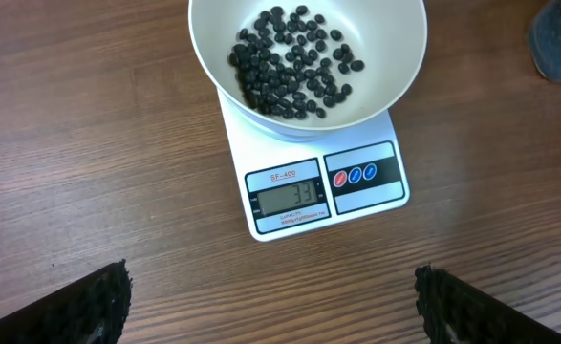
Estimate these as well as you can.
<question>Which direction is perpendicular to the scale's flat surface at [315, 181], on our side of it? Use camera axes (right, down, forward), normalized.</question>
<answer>[0.09, -0.07, -0.99]</answer>
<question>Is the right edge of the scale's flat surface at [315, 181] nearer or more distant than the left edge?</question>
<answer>more distant</answer>
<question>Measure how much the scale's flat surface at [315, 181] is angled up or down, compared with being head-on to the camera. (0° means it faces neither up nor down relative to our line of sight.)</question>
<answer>3° up</answer>
